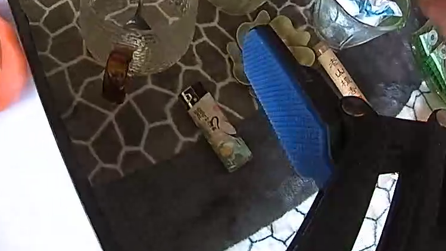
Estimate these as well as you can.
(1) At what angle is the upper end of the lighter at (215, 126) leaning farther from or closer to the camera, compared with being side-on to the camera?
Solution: Farther from the camera by 2 degrees
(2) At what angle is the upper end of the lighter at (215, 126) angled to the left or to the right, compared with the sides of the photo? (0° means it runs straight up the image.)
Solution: To the left by 34 degrees
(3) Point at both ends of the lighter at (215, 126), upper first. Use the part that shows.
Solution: (189, 86) and (241, 166)
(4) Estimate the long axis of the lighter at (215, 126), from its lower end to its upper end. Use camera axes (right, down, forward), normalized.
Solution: [-0.55, -0.83, 0.03]
